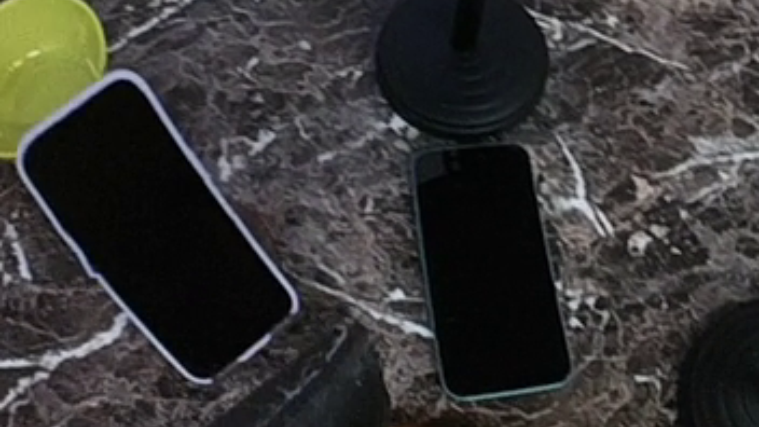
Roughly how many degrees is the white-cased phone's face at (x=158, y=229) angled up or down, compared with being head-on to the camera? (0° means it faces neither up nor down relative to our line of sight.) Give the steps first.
Normal (right, down, forward): [0.39, 0.28, -0.88]
Result: 18 degrees down
